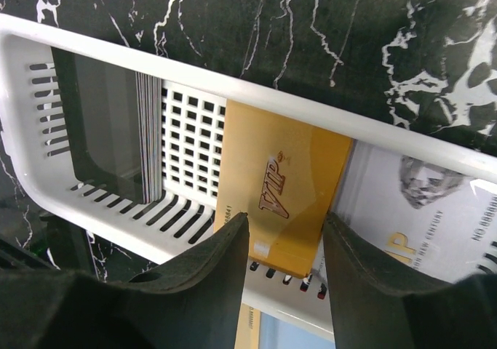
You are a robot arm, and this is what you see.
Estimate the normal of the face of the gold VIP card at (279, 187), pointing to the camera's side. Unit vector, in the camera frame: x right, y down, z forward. [-0.43, 0.41, -0.80]
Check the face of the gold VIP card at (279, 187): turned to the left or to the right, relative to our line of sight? To the left.
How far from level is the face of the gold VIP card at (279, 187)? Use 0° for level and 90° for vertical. 1 degree.
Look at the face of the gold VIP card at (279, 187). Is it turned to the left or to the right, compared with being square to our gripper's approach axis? To the left.
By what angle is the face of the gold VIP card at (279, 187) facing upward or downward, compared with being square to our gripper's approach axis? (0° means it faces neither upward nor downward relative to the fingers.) Upward by 24 degrees.
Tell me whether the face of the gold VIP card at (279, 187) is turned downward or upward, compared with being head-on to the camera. Downward.
